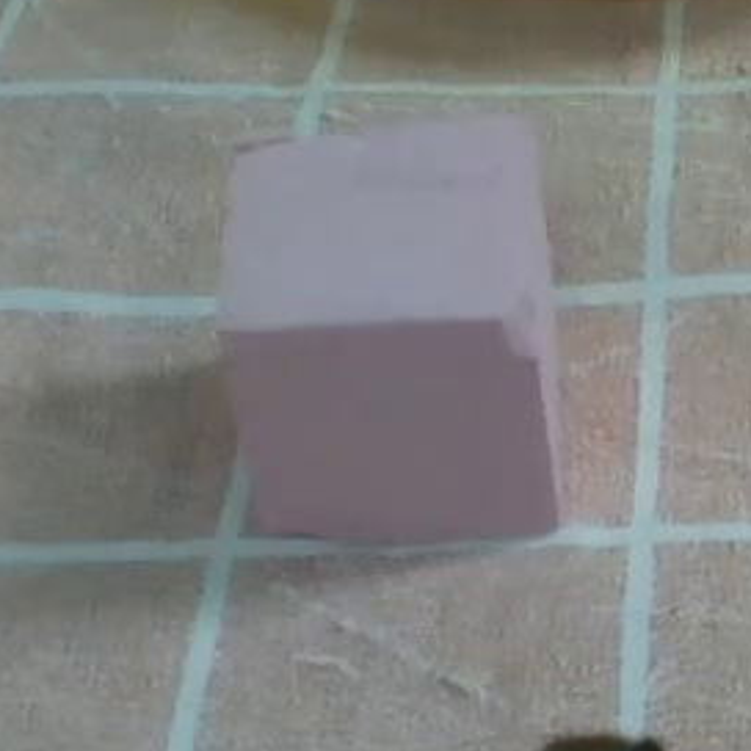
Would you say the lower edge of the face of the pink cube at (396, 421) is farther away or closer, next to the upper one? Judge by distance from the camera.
Farther away
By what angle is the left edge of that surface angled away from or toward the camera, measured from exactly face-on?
Away by 7°
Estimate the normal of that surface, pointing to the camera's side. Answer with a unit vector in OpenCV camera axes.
(-0.10, 0.70, -0.71)
